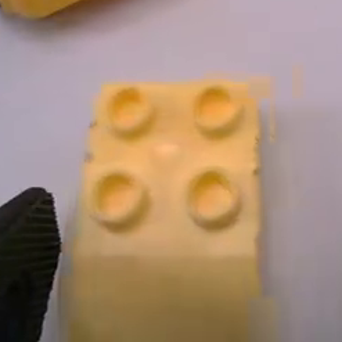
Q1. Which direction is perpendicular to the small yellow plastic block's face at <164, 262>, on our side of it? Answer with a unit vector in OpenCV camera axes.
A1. [-0.13, -0.21, -0.97]

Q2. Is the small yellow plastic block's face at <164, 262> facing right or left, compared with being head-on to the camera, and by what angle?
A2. 8 degrees left

